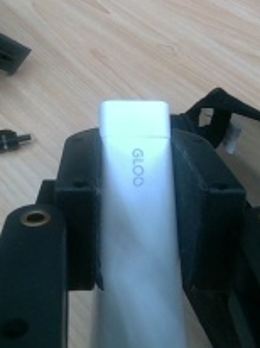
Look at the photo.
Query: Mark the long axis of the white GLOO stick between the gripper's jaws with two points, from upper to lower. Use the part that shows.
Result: column 135, row 100 and column 143, row 347
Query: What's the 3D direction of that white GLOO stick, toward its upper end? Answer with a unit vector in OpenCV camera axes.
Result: [-0.02, -0.96, 0.29]
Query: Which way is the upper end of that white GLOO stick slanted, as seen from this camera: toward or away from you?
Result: Away from me
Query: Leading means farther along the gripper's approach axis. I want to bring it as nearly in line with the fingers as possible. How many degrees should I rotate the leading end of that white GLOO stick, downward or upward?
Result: Turn it 51° downward
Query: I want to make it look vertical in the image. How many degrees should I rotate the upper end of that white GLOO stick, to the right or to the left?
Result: Turn it 2° to the right
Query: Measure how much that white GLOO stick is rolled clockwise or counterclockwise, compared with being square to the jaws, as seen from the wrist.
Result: 0°
